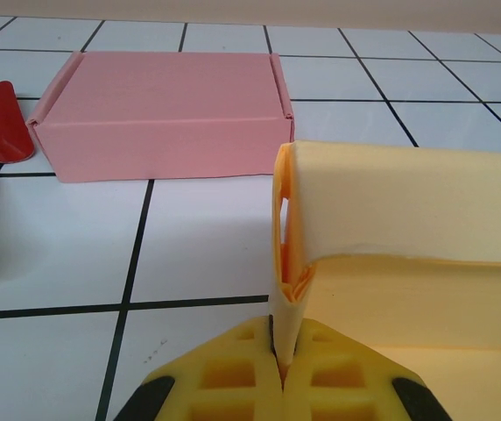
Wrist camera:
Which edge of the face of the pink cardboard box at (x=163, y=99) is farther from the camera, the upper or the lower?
upper

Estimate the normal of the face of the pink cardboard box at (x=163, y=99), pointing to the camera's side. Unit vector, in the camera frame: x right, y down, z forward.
x=0.00, y=-0.69, z=-0.72

